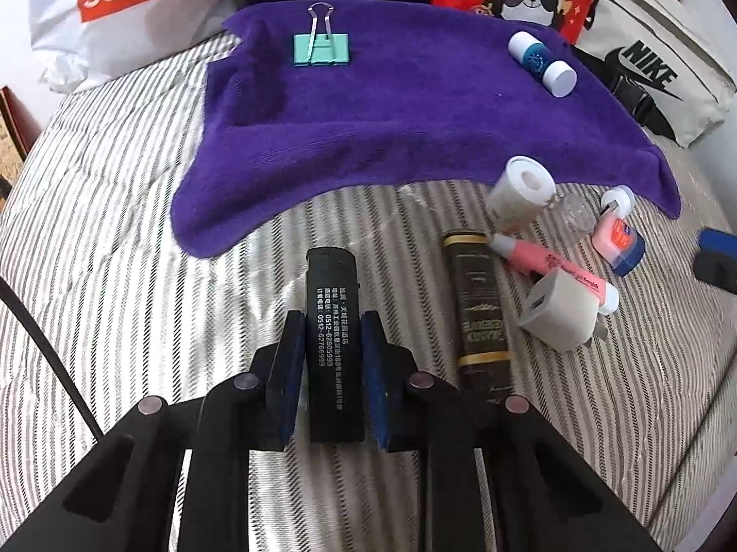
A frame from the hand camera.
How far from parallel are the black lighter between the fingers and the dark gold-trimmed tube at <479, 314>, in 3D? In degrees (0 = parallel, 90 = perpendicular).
3 degrees.
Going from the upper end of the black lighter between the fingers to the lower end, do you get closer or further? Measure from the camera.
Closer.
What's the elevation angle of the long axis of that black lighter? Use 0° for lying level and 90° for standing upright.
0 degrees.
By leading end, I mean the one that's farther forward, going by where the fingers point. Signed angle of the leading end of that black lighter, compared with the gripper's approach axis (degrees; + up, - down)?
44
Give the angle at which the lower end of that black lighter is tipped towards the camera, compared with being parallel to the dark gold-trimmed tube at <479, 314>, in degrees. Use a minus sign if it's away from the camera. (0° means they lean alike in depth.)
-1
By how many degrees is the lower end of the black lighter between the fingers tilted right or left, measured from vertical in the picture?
3 degrees right.
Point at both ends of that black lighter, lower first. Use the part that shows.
<337, 443> and <329, 246>
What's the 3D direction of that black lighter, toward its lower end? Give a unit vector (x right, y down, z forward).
[0.09, 0.91, -0.39]
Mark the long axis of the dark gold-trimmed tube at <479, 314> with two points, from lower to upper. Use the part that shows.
<488, 401> and <462, 228>
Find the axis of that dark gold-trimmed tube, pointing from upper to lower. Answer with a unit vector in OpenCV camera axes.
[0.04, 0.91, -0.41]
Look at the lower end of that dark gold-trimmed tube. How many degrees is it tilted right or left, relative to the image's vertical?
9 degrees right.
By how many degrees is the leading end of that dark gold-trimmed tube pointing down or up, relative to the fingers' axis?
44 degrees up.
